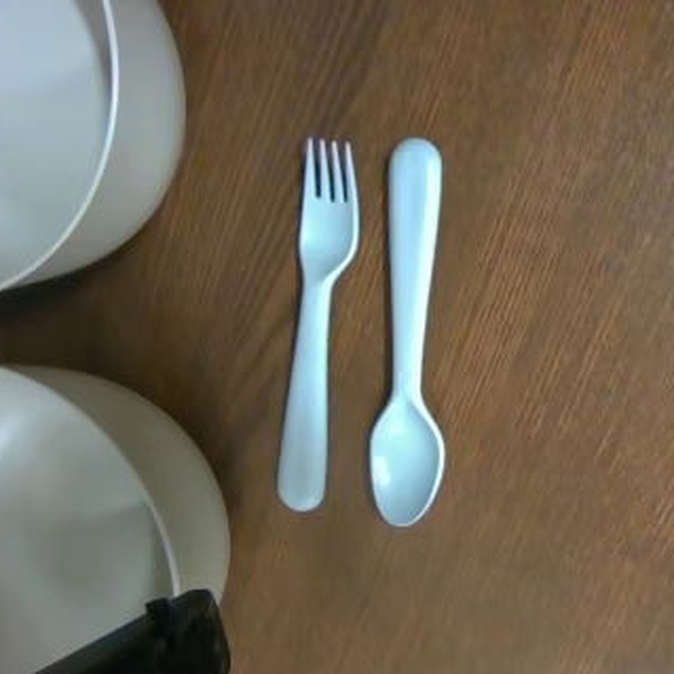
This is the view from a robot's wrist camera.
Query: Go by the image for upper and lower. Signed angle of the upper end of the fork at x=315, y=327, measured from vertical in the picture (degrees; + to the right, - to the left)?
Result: 6
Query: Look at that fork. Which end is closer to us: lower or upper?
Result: The upper end.
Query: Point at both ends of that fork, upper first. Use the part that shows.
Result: x=336, y=142 and x=295, y=510
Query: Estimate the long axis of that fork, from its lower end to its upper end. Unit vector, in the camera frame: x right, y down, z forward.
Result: (0.12, -0.98, -0.15)
